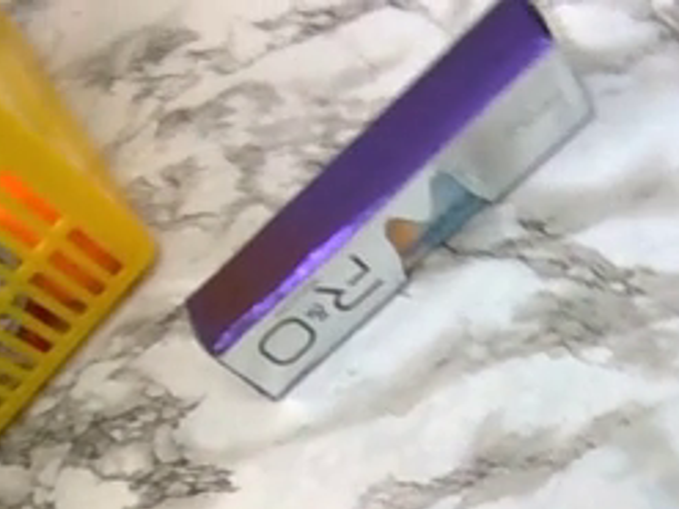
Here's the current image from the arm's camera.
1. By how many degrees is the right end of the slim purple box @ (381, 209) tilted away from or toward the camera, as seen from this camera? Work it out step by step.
Ends: right (556, 35); left (223, 366)
Axis, left to right (right, down, forward): [0.72, -0.68, -0.13]
Result: Toward the camera by 5°.
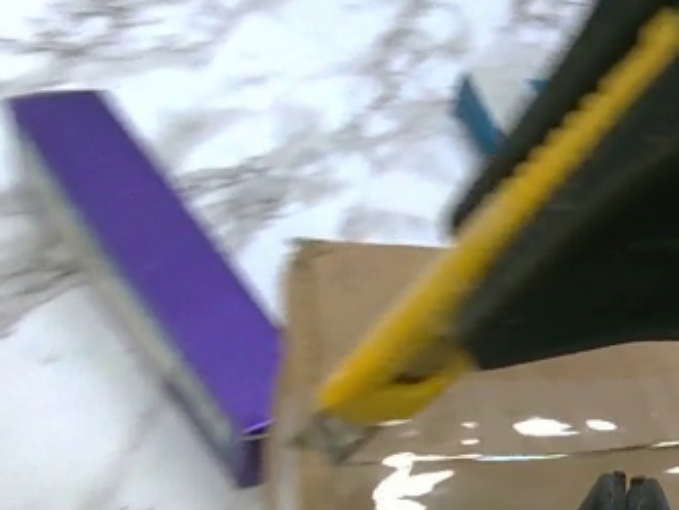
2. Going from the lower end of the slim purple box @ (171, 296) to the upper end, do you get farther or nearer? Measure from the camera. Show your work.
Ends: upper (40, 91); lower (281, 468)
Axis, lower to upper (right, down, forward): [-0.47, -0.73, 0.50]
Result: Farther.
